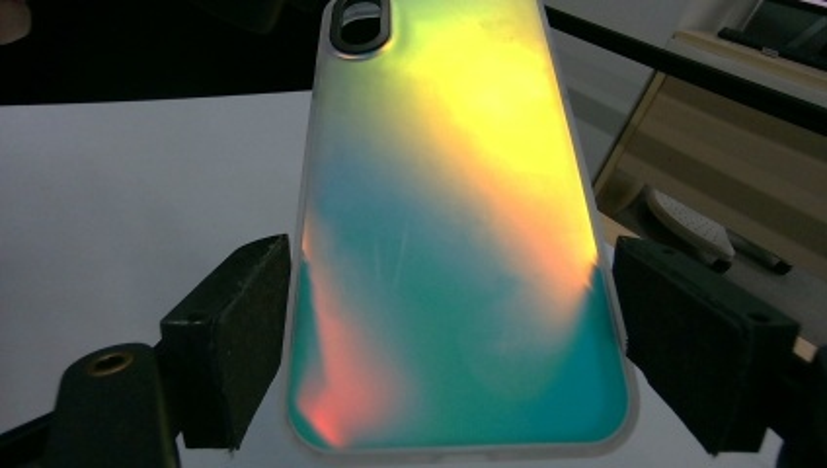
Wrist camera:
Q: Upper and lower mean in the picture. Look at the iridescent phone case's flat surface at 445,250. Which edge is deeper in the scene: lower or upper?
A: upper
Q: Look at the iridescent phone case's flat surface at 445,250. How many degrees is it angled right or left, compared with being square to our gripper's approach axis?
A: 4° left
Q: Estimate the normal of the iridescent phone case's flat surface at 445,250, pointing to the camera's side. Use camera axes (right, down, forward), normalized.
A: [-0.04, -0.35, -0.94]
